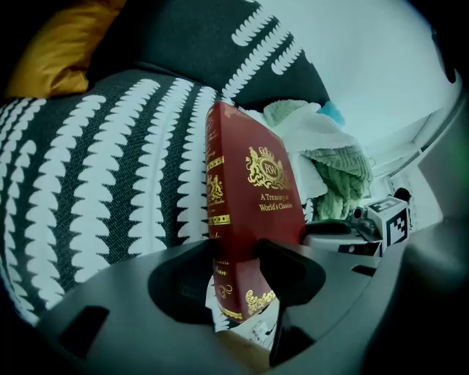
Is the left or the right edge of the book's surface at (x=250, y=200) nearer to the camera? the left edge
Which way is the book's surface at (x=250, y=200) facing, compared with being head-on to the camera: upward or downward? upward
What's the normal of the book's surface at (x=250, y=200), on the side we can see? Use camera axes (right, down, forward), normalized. [0.60, -0.27, -0.75]
